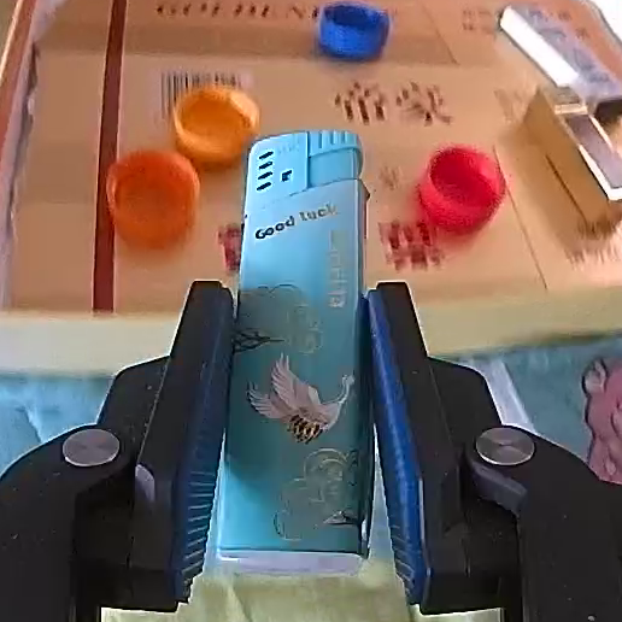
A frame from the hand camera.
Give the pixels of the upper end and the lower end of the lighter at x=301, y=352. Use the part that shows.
x=307, y=130 and x=295, y=571
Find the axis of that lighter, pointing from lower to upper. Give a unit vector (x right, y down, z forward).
(0.02, -0.92, 0.38)
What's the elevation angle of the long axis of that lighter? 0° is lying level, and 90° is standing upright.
11°
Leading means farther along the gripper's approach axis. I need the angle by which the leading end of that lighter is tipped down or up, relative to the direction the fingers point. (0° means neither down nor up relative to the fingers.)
Up by 37°
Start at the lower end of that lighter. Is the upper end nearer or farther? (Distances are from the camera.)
Farther
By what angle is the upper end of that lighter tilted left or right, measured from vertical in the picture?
Right by 2°
